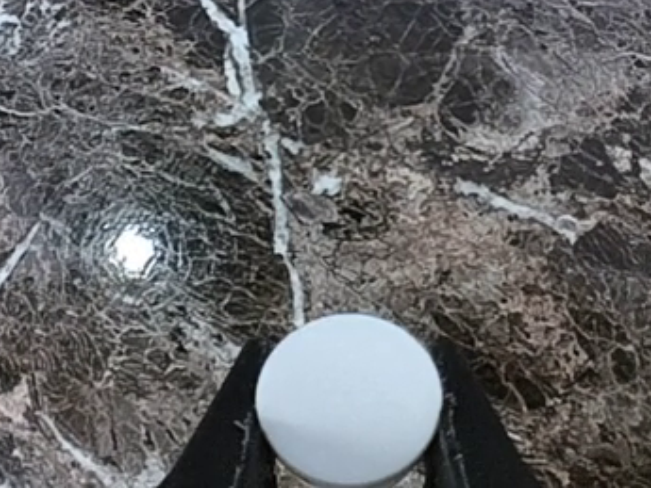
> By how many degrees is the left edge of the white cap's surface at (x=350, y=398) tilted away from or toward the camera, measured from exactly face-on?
Away from the camera by 4 deg
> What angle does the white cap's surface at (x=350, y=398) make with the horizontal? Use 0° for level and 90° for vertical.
11 deg
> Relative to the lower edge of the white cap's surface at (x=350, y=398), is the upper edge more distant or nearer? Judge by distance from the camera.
More distant
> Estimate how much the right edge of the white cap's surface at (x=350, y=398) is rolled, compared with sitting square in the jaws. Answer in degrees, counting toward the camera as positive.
4
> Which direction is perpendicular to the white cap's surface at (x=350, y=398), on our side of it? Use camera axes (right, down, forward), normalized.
(-0.10, -0.43, -0.90)
